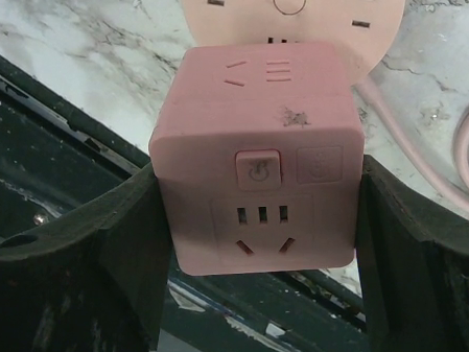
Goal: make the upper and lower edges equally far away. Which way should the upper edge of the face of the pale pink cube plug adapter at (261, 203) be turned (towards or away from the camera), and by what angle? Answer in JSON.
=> {"turn": "away", "degrees": 41}
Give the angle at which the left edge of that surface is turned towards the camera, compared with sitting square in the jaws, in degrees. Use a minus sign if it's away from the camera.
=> 3
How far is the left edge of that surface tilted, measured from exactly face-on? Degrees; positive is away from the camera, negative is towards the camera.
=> 0
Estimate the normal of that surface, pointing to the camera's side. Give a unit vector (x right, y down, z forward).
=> x=-0.06, y=0.60, z=-0.80
